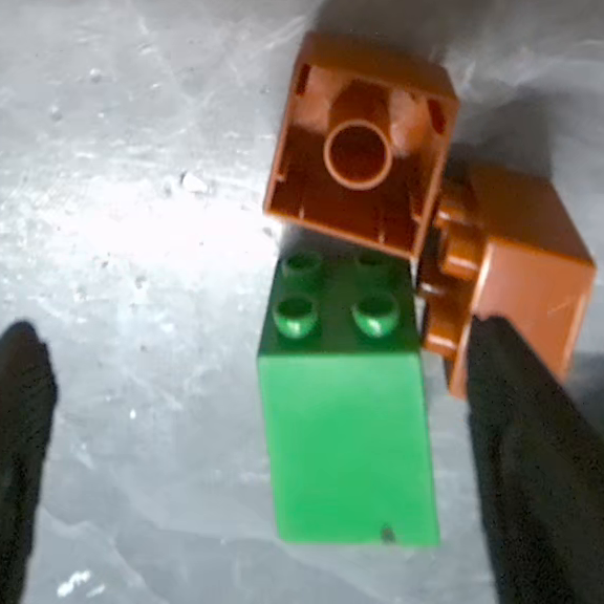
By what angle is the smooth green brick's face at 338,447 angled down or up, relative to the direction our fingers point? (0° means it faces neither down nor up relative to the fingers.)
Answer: up by 19 degrees
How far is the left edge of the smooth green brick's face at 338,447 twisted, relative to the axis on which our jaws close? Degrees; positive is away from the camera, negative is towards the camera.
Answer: 10
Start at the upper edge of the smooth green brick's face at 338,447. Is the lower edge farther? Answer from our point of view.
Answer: yes
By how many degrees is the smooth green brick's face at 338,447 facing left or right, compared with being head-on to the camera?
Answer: left by 4 degrees
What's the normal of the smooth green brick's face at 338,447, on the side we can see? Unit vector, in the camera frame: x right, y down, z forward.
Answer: [-0.09, 0.54, -0.84]
